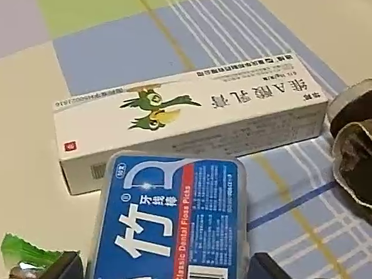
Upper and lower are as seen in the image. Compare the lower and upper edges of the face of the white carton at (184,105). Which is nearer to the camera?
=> lower
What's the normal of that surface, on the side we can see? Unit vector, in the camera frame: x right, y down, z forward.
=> (-0.01, -0.66, -0.75)
